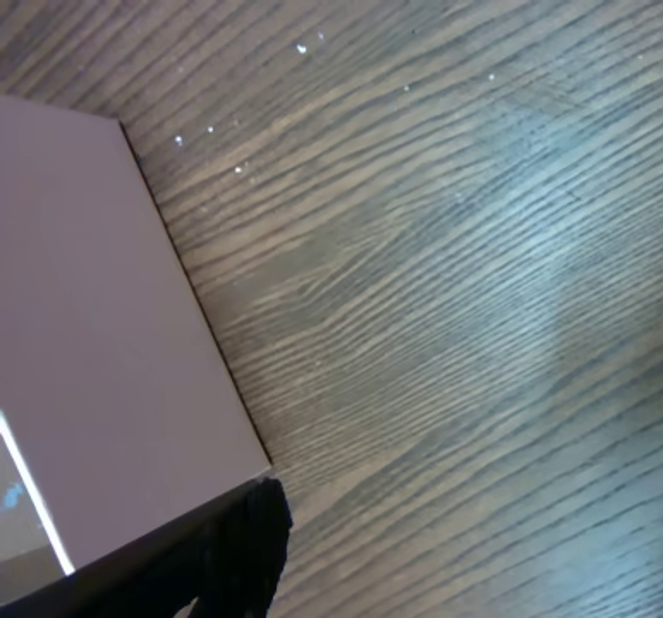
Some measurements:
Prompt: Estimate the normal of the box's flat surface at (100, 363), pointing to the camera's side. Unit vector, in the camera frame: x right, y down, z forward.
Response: (0.81, -0.36, -0.45)

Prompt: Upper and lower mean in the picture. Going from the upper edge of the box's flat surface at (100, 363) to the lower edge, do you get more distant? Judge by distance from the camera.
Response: No

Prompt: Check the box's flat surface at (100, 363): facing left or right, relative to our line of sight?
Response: Right

